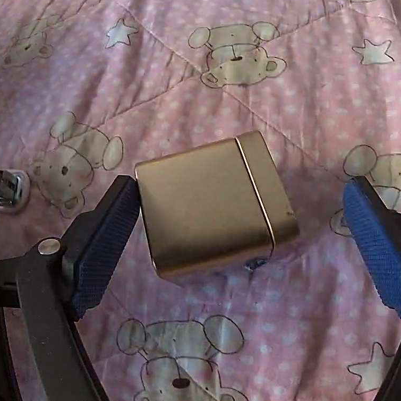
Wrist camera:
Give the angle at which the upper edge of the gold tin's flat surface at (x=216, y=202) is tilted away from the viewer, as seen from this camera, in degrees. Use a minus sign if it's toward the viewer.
17
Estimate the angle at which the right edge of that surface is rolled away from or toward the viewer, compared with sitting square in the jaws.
toward by 4 degrees
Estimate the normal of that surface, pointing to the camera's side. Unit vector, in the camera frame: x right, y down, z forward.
[-0.17, -0.30, -0.94]
